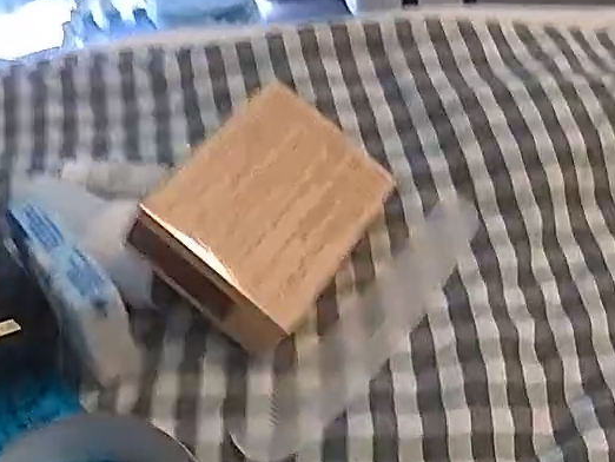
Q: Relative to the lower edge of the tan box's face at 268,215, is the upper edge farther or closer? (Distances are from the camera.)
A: farther
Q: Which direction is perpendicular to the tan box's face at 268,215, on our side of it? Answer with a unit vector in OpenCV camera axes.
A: [0.44, -0.46, -0.77]
